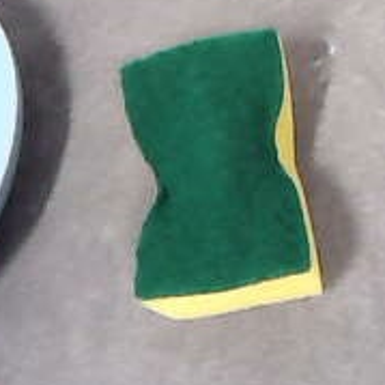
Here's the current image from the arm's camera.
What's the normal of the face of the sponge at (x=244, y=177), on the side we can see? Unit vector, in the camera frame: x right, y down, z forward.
x=-0.44, y=-0.25, z=-0.86

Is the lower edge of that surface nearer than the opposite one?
yes

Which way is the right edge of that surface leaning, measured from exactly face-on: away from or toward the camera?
toward

